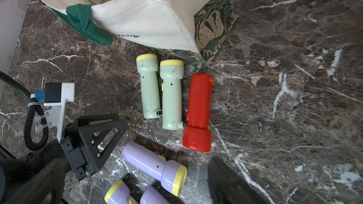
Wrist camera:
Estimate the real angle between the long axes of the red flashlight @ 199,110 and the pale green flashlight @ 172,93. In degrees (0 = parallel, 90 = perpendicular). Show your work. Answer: Ends: lower 196,150; upper 201,73
Axis, upper to lower (right, down, forward): (-0.10, 0.99, -0.11)
Other ends: upper 171,59; lower 172,129
Other axis, lower to upper: (0.00, -1.00, -0.05)
Result: 11°
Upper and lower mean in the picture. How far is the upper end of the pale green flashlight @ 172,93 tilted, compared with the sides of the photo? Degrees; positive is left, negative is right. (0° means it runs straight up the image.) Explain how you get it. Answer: Ends: upper 171,59; lower 172,129
Result: 1
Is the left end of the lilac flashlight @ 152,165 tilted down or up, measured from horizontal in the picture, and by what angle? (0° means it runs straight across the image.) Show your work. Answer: Ends: left 124,148; right 184,183
Result: 31° up
